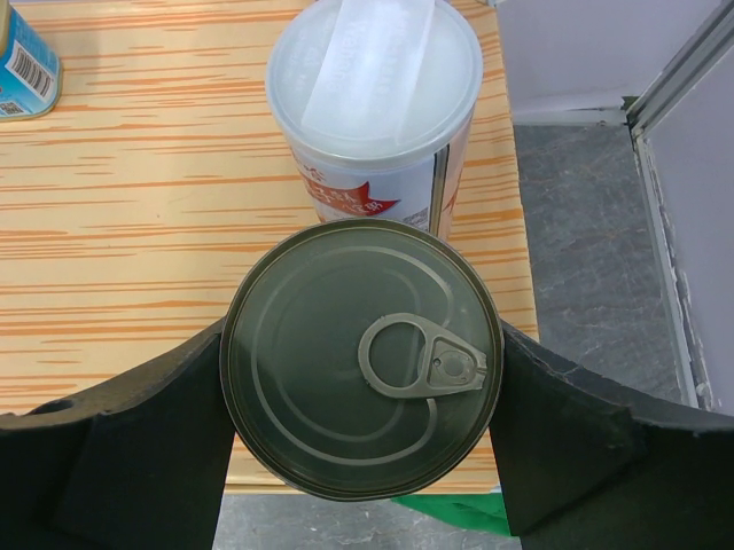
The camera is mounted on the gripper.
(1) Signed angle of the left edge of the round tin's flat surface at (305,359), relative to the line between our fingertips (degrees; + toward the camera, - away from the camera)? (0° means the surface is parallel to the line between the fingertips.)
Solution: -3
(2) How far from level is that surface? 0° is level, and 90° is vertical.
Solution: 1 degree
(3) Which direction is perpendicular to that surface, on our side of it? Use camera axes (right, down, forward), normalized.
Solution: (-0.04, -0.29, -0.96)
